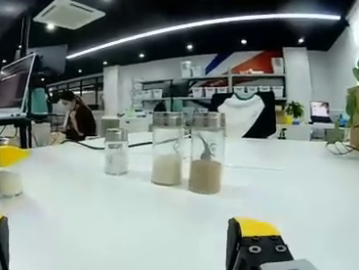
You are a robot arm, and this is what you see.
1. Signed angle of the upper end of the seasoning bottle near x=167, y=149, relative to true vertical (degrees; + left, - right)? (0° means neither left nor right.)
-1
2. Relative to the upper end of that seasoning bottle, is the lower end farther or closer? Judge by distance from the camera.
Farther.
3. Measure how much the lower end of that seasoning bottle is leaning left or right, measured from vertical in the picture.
2° left.
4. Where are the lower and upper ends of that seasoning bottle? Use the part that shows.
x=166, y=185 and x=168, y=112
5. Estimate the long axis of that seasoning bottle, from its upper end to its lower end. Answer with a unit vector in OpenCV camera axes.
x=-0.02, y=0.99, z=0.10
